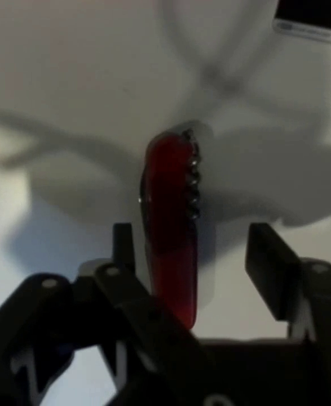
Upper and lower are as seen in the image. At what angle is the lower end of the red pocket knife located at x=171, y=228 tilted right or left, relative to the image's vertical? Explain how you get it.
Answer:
Ends: lower x=176, y=328; upper x=165, y=131
Result: right by 3°
